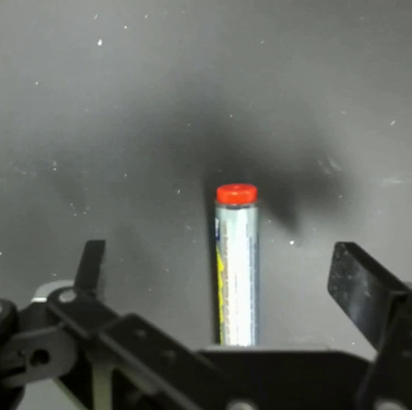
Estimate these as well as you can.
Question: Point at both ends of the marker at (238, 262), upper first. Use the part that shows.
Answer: (236, 184) and (240, 345)

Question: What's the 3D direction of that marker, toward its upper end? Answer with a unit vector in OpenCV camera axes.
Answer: (-0.04, -0.97, -0.26)

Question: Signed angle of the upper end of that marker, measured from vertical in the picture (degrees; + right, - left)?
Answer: -1

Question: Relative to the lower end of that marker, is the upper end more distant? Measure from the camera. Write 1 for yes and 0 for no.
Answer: 0

